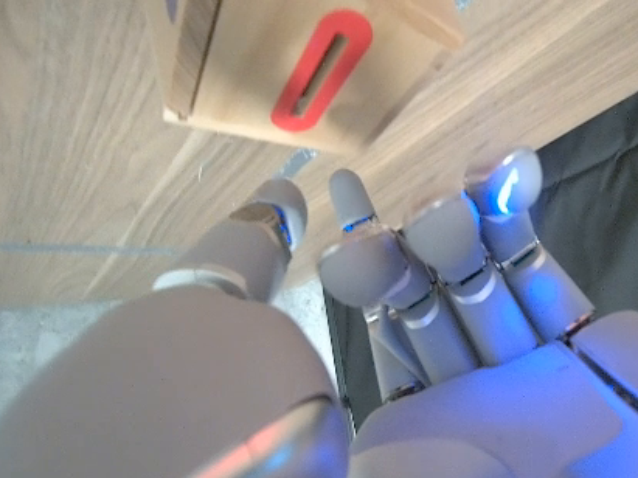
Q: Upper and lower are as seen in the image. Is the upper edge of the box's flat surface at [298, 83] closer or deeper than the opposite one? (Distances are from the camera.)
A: closer
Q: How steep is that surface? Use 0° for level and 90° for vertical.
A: 1 degree
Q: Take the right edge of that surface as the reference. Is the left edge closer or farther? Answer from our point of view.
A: closer
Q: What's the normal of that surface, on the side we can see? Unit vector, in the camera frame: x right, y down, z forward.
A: [0.18, 0.92, -0.34]
